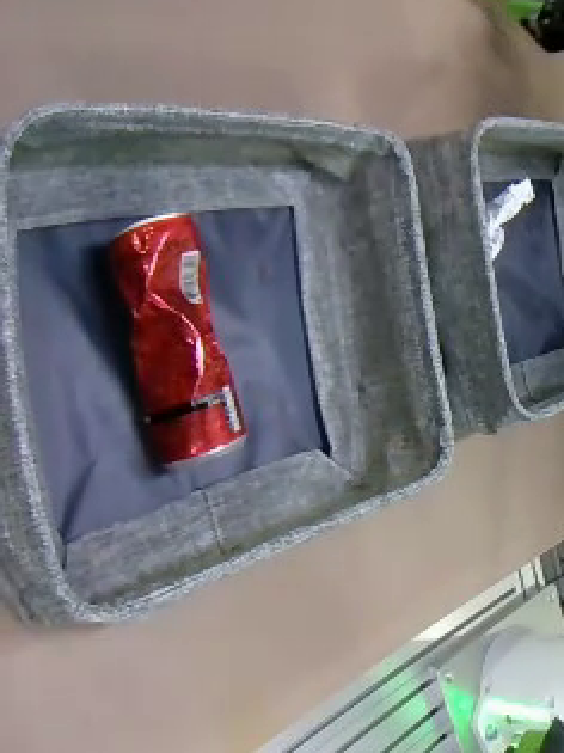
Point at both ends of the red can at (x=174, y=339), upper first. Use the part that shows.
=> (x=150, y=218) and (x=204, y=458)
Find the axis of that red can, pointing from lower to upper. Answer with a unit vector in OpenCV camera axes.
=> (-0.26, -0.96, -0.08)
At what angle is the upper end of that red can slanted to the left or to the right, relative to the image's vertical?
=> 13 deg left
